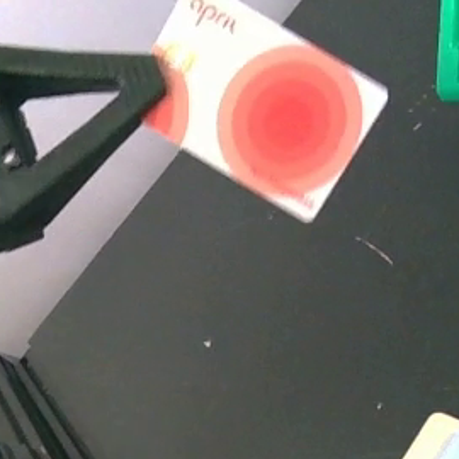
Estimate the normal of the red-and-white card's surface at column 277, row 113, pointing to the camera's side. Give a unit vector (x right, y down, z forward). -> [0.04, -0.12, -0.99]
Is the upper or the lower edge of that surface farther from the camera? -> Upper
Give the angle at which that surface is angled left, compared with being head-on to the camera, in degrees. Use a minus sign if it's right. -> -6
